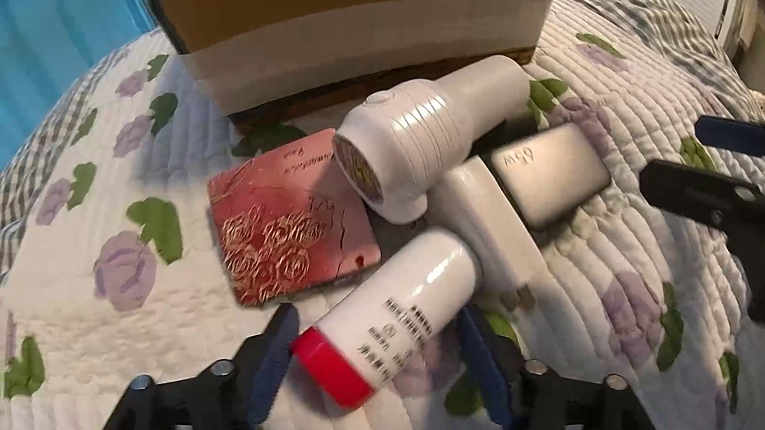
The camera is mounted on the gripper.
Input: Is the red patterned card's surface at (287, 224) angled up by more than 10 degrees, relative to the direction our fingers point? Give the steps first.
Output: Normal (right, down, forward): [0.02, -0.20, -0.98]
Fingers: [-0.03, -0.21, 0.98]
Result: Yes
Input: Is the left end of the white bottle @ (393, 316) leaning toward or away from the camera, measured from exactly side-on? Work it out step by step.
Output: Ends: left (317, 382); right (466, 245)
Axis, right to left (right, down, forward): [-0.72, 0.57, -0.39]
Result: Toward the camera
